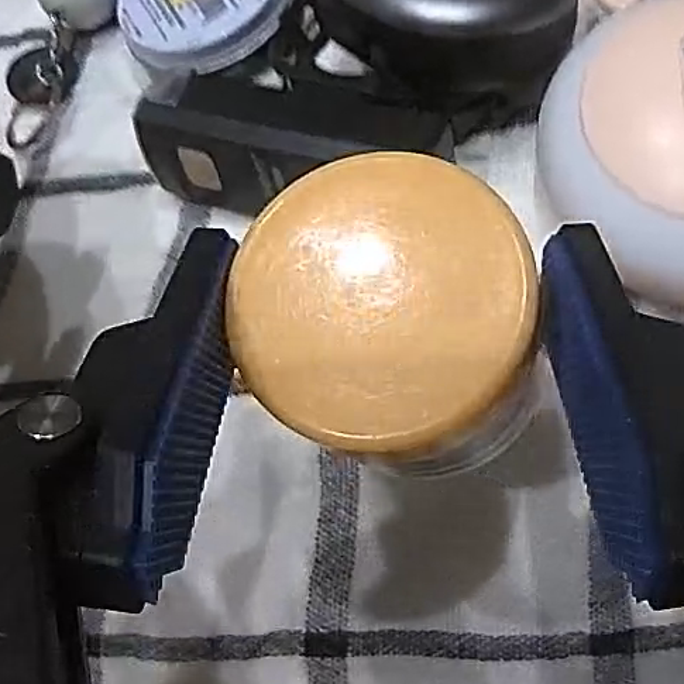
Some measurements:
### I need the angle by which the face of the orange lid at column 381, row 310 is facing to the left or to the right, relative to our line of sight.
left by 14°

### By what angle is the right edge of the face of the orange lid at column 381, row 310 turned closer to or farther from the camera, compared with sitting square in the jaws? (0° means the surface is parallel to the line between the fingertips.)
closer by 13°

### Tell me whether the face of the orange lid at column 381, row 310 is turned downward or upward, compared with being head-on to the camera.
up

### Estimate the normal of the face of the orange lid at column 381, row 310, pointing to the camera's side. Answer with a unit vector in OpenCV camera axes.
x=-0.28, y=-0.21, z=-0.94

